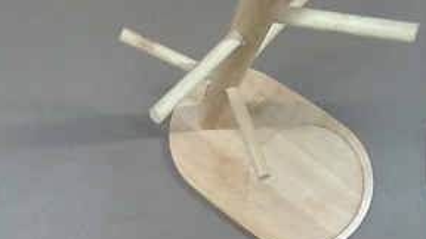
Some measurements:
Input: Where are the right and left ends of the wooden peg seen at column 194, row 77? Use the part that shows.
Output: column 239, row 34 and column 152, row 118
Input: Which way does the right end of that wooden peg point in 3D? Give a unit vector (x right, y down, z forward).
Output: x=0.60, y=-0.57, z=0.56
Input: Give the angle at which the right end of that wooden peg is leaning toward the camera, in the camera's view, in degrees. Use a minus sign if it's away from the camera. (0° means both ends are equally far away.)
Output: -35
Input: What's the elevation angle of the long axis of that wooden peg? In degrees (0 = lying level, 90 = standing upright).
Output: 19°
